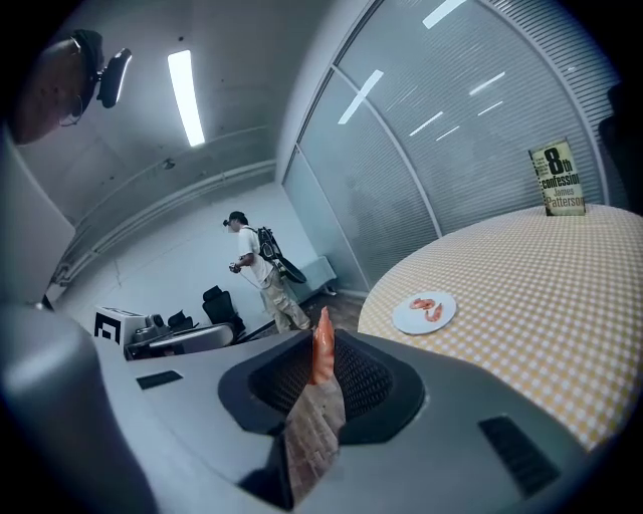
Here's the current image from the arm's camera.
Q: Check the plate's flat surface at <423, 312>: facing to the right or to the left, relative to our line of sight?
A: left
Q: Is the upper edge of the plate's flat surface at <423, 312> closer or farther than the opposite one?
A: farther
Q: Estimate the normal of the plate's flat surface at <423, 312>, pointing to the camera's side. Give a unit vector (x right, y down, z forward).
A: (-0.46, -0.88, -0.10)
